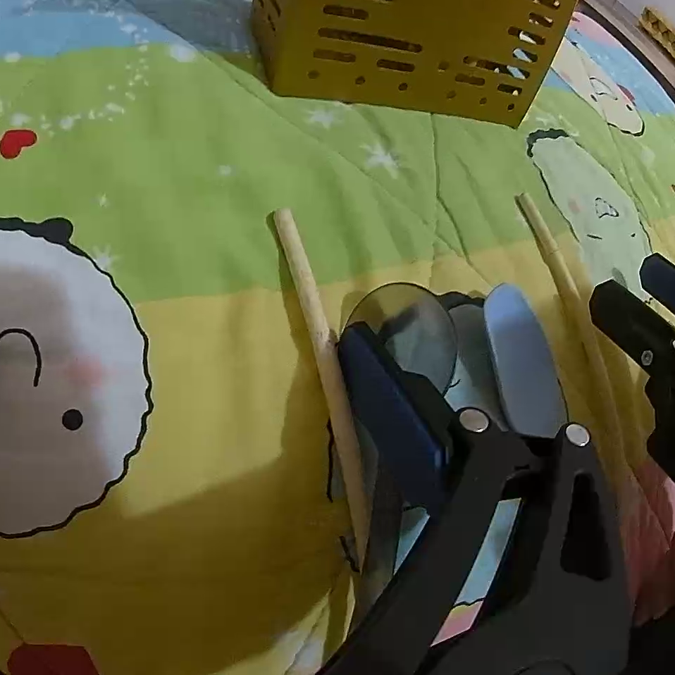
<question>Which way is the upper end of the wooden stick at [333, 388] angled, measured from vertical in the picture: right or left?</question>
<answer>Left.</answer>
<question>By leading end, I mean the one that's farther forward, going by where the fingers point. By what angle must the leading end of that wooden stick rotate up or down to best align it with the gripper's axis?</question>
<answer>Turn it 38 degrees down.</answer>
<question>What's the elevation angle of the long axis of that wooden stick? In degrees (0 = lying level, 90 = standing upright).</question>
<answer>1 degree.</answer>
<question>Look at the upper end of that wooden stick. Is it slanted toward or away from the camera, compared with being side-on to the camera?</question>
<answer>Away.</answer>
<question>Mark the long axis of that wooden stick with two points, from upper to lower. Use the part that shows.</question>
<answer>[281, 209] and [368, 567]</answer>
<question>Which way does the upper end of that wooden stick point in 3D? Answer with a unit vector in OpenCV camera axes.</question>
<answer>[-0.29, -0.93, 0.25]</answer>
